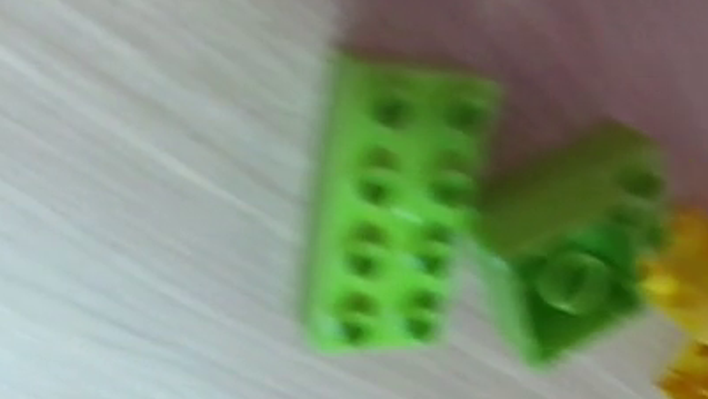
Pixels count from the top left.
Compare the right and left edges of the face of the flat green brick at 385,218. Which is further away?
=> Right.
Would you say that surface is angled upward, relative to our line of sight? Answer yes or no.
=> No.
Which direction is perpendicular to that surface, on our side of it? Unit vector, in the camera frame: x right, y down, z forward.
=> (0.26, 0.36, -0.90)
